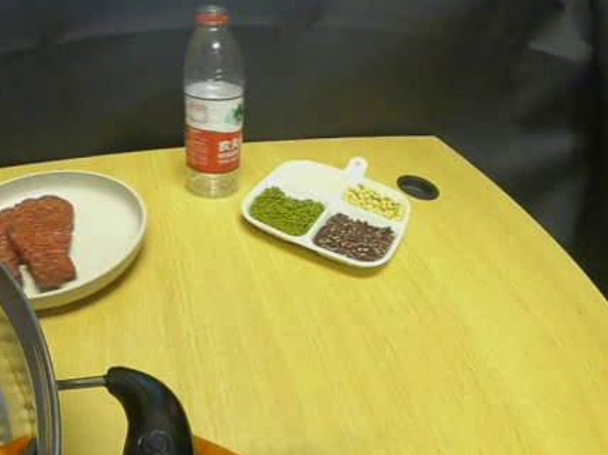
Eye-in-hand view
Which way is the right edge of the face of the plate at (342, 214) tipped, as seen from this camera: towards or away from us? Away
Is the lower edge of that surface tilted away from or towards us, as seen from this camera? Towards
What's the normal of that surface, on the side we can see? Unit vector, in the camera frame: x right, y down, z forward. [0.14, -0.75, -0.64]
